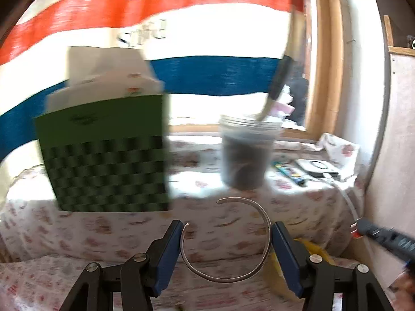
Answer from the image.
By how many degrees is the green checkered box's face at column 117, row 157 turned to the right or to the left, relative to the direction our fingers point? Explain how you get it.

Normal (right, down, forward): (0.16, 0.39, -0.91)
Fingers: (0.09, -0.13, 0.99)
Result: 15° right

